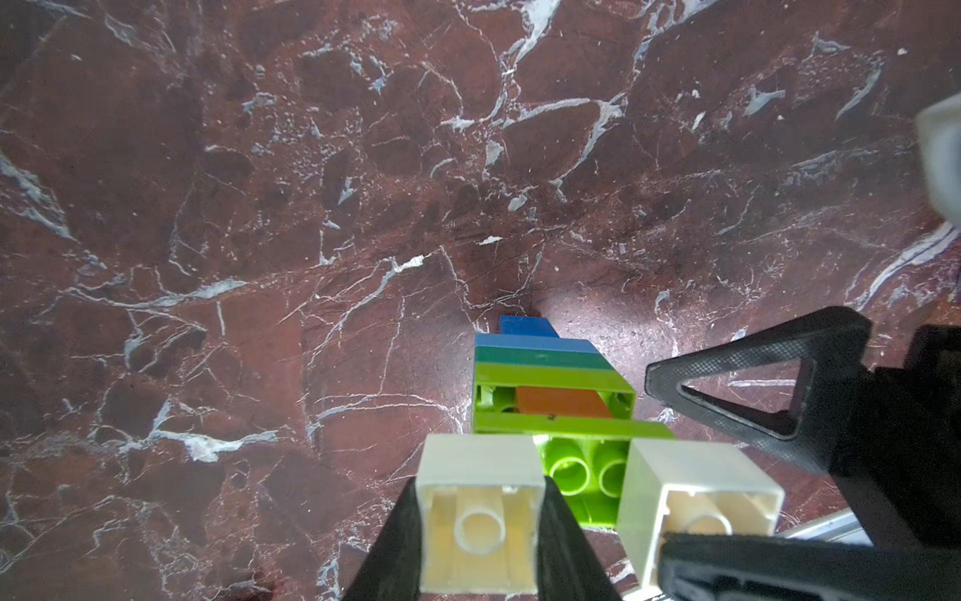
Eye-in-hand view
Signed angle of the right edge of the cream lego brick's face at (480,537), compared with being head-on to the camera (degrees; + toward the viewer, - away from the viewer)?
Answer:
-1
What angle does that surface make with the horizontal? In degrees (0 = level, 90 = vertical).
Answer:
6 degrees
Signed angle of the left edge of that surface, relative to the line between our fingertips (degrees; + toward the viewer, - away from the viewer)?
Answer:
1
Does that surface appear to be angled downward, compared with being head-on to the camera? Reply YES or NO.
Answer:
YES
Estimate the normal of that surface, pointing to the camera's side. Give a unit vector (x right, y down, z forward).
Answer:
x=0.02, y=0.13, z=-0.99
